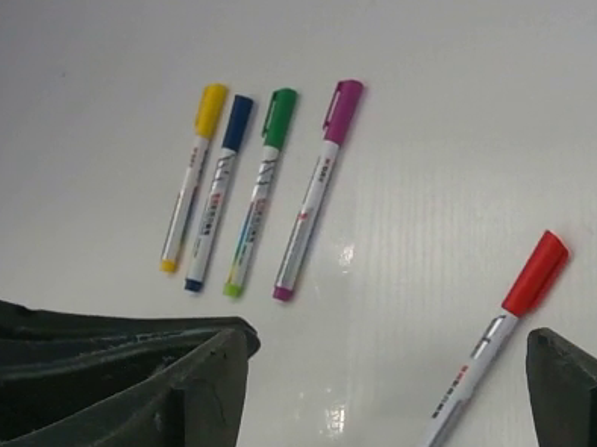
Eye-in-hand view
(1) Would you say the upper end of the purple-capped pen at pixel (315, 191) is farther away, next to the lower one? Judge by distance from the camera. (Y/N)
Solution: Y
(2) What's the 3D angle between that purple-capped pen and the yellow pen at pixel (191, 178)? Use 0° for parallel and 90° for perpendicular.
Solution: 6 degrees
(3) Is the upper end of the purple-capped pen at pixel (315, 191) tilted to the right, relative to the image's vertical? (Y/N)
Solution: Y
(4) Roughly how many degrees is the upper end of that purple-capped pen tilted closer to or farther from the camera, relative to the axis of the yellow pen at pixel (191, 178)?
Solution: 4 degrees closer to the camera
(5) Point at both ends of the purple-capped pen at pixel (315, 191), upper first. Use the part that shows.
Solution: (352, 79) and (280, 299)
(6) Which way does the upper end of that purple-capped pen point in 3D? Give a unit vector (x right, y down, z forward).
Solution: x=0.31, y=-0.94, z=0.13
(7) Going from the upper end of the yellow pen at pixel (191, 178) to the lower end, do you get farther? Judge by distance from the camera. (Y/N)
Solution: N
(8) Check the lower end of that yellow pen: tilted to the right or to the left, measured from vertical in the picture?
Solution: To the left
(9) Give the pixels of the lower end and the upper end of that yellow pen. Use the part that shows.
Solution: (166, 271) and (218, 84)
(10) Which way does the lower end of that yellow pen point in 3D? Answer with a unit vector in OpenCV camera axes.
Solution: x=-0.24, y=0.95, z=-0.19
